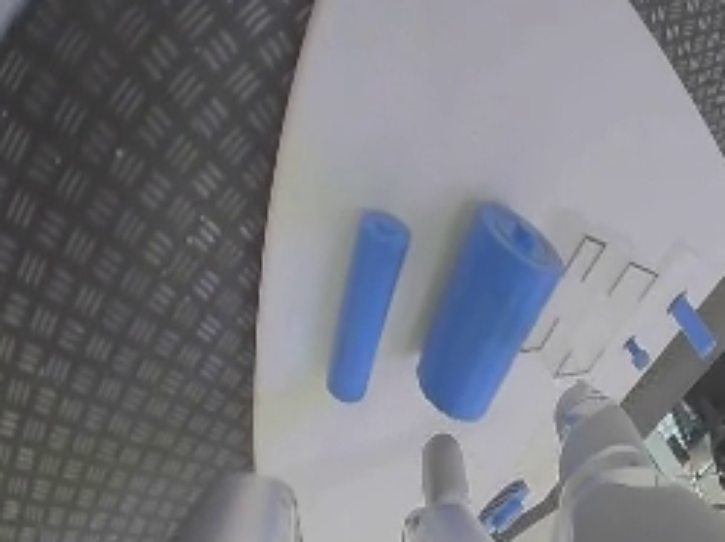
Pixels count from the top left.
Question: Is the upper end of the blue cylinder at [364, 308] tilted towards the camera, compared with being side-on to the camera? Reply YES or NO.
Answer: YES

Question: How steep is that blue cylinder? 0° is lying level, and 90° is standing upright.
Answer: 1 deg

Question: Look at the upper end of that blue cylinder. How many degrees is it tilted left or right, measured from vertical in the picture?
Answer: right by 14 deg

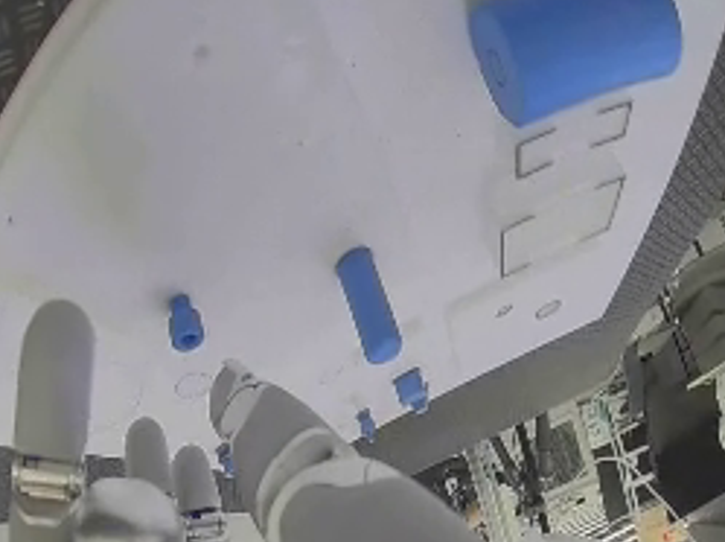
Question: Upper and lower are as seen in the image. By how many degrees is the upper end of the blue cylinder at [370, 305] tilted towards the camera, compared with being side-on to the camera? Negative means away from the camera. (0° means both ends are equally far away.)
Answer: -29

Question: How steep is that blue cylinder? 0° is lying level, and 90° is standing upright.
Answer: 87 deg

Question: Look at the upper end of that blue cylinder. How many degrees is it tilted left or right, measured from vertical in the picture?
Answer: left by 22 deg

